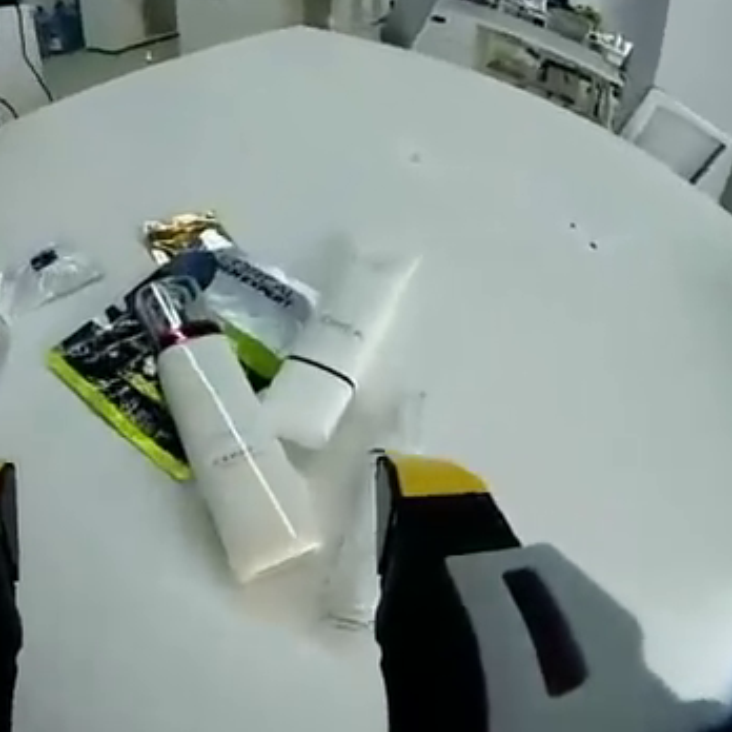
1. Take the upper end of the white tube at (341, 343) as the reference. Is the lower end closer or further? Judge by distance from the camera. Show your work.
Ends: lower (283, 439); upper (392, 243)
Axis, upper to lower (right, down, forward): (-0.29, 0.64, -0.71)
Result: closer
